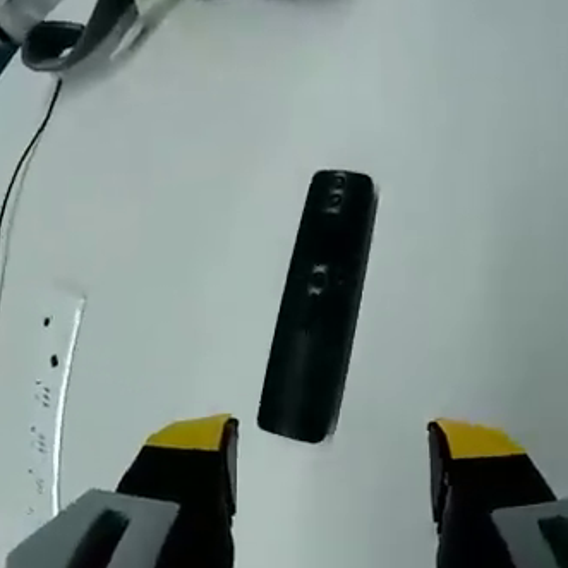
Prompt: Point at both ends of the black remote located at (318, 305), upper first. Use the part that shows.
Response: (346, 171) and (291, 438)

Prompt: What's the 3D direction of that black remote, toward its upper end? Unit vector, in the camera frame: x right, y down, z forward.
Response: x=0.22, y=-0.96, z=0.17

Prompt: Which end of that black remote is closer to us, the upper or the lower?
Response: Lower

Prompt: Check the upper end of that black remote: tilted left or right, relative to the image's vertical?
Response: Right

